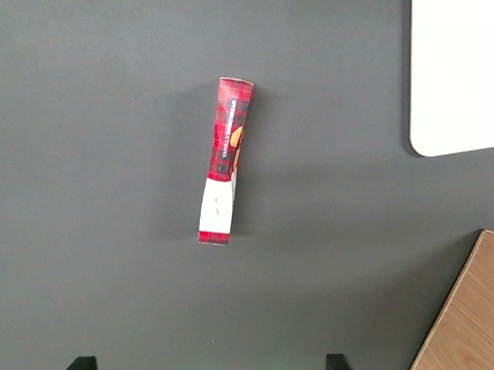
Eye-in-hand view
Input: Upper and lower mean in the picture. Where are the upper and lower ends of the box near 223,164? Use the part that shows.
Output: 235,79 and 211,244
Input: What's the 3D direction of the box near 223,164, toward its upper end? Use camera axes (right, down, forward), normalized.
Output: (0.16, -0.97, -0.19)
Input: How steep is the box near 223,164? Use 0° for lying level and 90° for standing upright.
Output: 3 degrees
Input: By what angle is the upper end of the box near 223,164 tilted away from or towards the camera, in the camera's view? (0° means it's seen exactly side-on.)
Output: Towards the camera by 9 degrees
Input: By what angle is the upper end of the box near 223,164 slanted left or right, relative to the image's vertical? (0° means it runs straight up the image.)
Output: Right by 8 degrees
